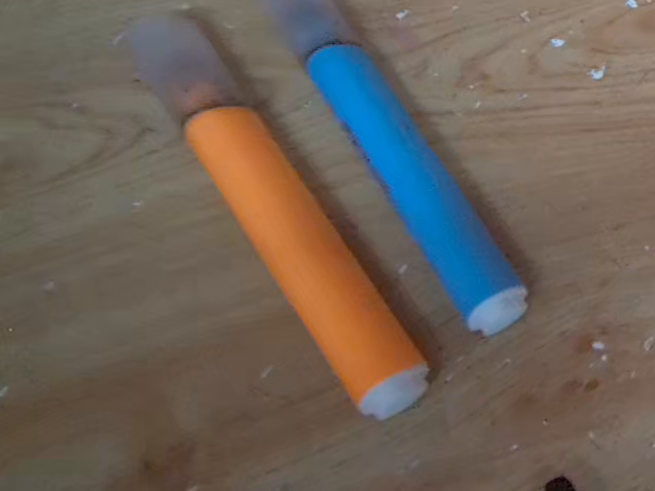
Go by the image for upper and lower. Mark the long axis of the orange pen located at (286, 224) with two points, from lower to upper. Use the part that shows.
(405, 409) and (152, 16)
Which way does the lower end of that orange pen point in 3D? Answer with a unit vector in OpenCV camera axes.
(0.42, 0.75, -0.51)
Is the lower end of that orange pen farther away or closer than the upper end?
Closer.
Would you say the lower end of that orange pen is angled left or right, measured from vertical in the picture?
Right.
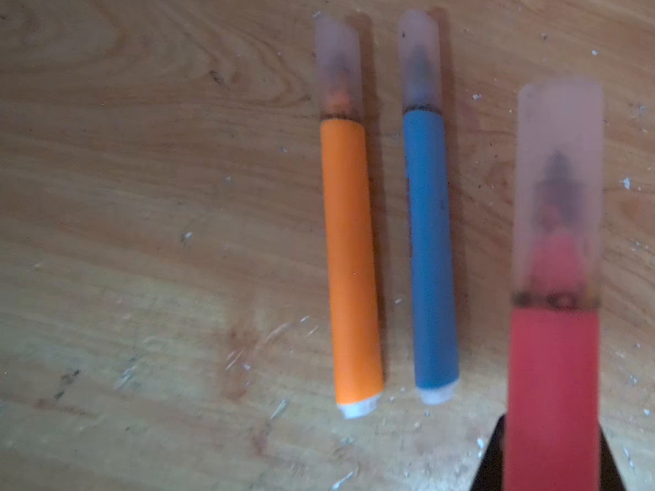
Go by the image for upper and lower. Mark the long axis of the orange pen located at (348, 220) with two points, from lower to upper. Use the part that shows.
(359, 416) and (337, 17)
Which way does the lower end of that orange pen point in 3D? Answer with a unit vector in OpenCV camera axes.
(0.06, 1.00, -0.06)
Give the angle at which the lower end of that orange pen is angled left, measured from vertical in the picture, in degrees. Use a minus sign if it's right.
-3
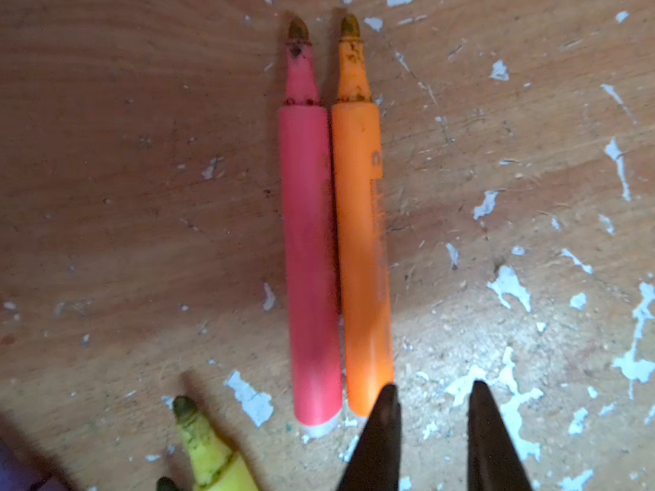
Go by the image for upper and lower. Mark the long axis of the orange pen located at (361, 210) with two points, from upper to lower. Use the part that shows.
(351, 15) and (373, 416)
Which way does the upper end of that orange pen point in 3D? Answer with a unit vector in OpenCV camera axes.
(-0.08, -0.98, -0.18)
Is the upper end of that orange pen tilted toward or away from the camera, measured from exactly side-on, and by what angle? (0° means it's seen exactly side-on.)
Toward the camera by 8°.
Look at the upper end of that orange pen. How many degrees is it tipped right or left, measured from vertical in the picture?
Left by 3°.
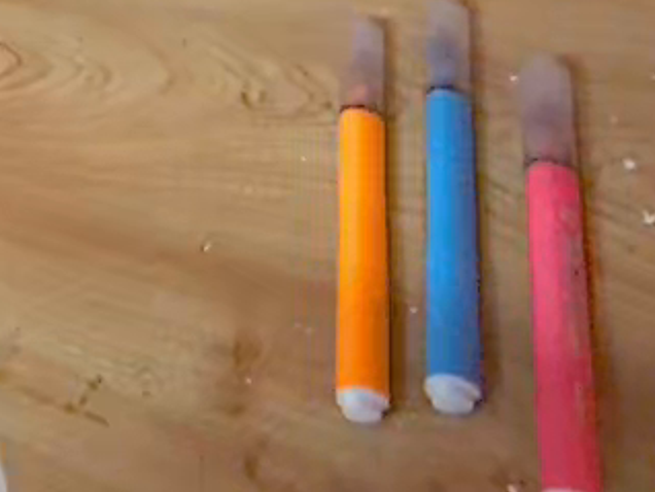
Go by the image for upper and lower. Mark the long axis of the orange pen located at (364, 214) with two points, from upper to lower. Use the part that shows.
(366, 17) and (360, 421)
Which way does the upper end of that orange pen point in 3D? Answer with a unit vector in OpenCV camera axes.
(0.06, -0.86, 0.51)
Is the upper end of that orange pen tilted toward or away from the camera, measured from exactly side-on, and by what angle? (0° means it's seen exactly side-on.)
Away from the camera by 32°.
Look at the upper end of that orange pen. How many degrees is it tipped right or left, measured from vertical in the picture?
Right by 1°.
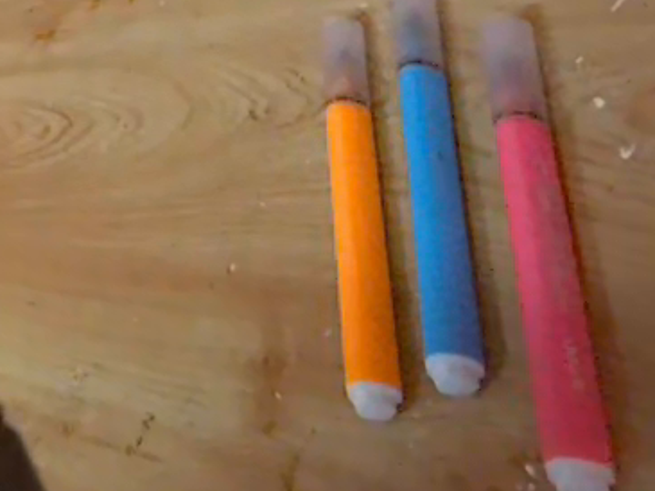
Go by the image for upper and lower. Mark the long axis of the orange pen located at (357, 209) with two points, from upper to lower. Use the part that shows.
(339, 17) and (377, 420)
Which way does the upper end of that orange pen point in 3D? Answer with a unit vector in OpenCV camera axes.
(-0.02, -0.85, 0.53)
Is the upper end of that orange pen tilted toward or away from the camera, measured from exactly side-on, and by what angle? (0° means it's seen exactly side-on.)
Away from the camera by 34°.
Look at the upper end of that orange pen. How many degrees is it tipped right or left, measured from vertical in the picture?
Left by 5°.
